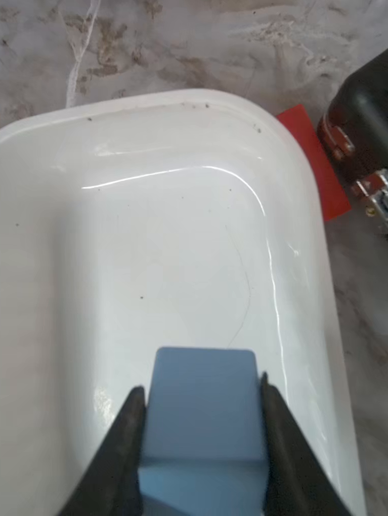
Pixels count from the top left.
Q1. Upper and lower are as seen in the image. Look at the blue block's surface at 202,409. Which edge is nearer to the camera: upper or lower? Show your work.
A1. Normal (right, down, forward): [0.04, -0.80, -0.59]
Result: lower

